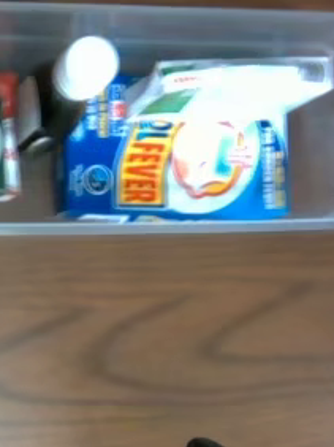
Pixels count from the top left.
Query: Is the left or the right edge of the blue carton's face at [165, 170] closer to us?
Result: left
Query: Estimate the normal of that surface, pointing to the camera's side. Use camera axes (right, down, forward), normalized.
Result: (0.52, -0.07, -0.85)
